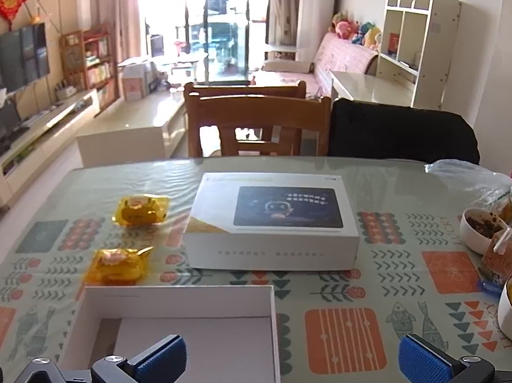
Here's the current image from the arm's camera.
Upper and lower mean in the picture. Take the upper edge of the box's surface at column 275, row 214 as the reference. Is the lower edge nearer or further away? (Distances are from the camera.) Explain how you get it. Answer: Normal (right, down, forward): (-0.01, -0.85, -0.53)
Result: nearer
